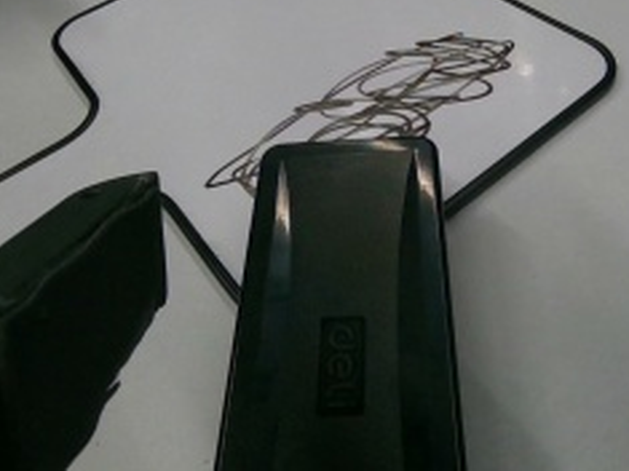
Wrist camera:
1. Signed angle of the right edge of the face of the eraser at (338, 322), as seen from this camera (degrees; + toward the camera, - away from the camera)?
10
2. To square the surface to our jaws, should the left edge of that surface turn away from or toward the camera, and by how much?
Turn it toward the camera by 7 degrees.
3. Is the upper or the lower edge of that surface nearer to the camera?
The lower edge.
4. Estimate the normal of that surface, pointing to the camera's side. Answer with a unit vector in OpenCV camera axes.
(-0.19, -0.53, -0.83)
